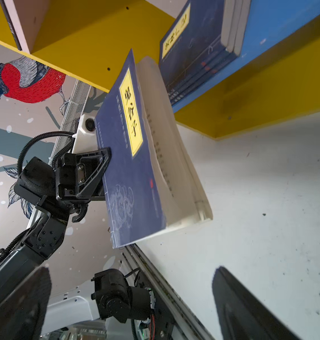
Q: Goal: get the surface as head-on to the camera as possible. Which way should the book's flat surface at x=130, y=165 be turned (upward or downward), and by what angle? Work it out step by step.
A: Normal (right, down, forward): (-0.82, 0.00, -0.58)
Result: Turn it down by 1 deg
